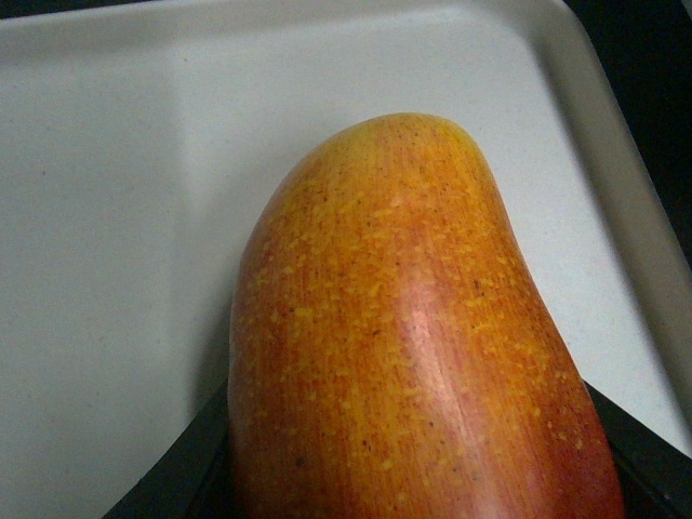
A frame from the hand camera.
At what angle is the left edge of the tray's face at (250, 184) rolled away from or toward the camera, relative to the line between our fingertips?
toward the camera by 4 degrees
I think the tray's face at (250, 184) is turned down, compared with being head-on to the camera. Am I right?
nope
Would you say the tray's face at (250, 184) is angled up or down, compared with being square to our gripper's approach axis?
up
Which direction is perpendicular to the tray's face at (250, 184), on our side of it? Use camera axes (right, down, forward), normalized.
x=0.02, y=-0.27, z=-0.96
